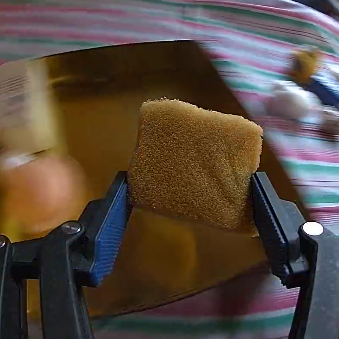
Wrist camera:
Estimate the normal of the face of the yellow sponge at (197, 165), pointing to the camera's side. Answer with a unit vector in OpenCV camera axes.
x=-0.07, y=-0.07, z=-0.99
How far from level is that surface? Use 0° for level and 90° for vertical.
28°
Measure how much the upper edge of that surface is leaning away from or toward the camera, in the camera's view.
5° away from the camera
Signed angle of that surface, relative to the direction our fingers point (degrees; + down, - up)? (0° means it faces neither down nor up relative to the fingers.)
-33
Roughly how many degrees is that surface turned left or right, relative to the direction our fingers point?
1° left
